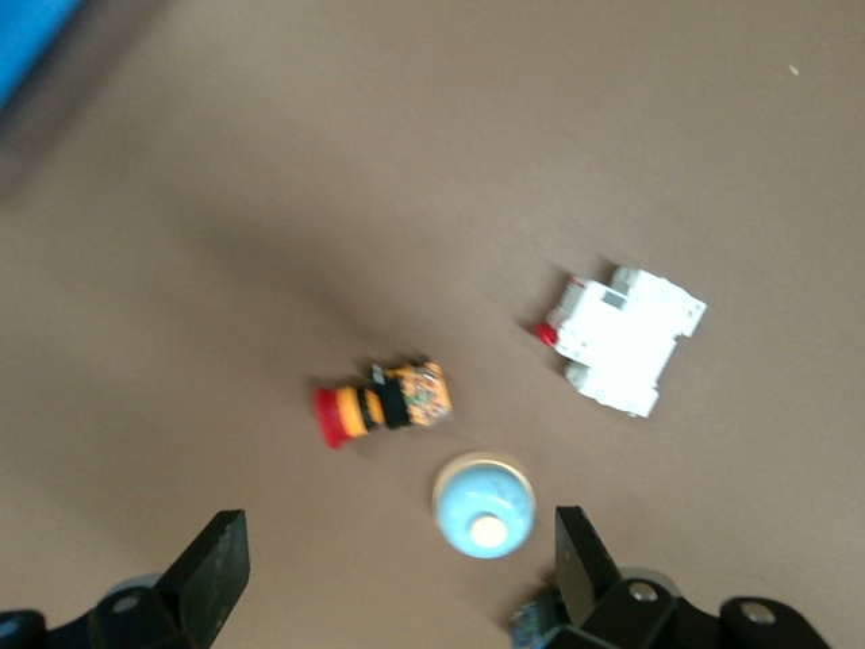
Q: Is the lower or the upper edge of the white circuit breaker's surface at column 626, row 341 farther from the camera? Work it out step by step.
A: Normal (right, down, forward): [-0.01, 0.17, -0.98]
Result: The lower edge.
